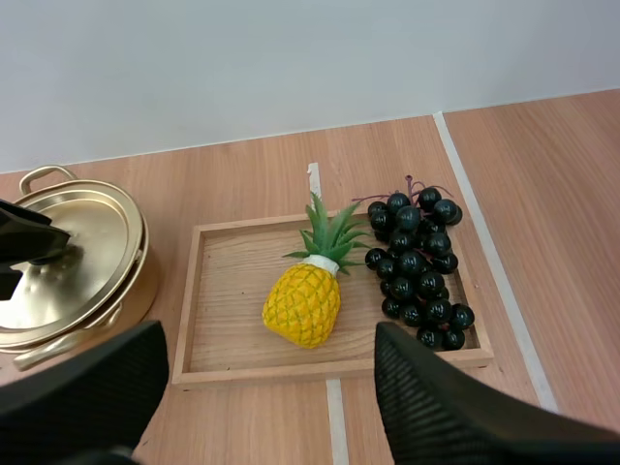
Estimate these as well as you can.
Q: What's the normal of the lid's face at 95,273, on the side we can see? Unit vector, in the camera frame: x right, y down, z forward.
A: [-0.11, -0.55, -0.83]
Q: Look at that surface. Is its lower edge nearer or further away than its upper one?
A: Nearer.
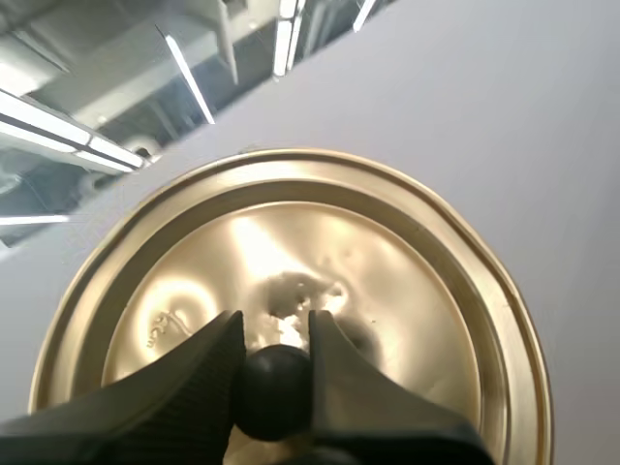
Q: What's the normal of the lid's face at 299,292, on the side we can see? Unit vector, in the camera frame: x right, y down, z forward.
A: [-0.08, -0.23, -0.97]
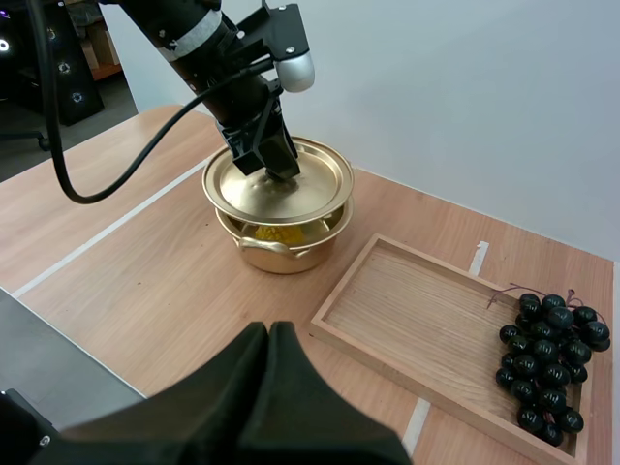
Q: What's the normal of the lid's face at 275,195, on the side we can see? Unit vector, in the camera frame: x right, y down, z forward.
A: [0.08, -0.69, -0.72]
